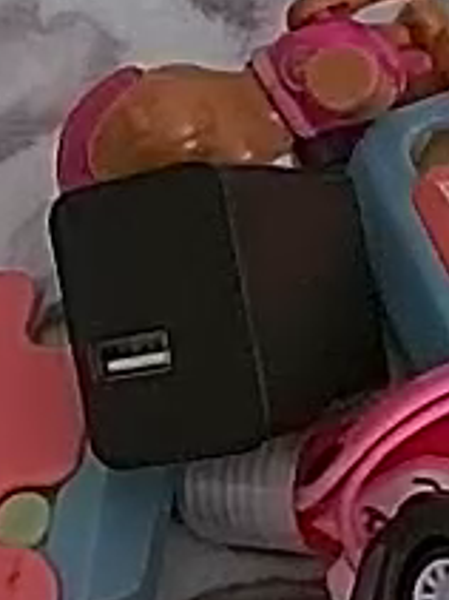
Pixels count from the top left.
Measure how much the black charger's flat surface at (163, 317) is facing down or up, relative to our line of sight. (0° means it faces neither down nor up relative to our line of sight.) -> down by 6 deg
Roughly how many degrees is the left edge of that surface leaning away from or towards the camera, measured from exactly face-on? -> away from the camera by 29 deg
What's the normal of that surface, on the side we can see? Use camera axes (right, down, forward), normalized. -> x=-0.46, y=0.09, z=-0.89
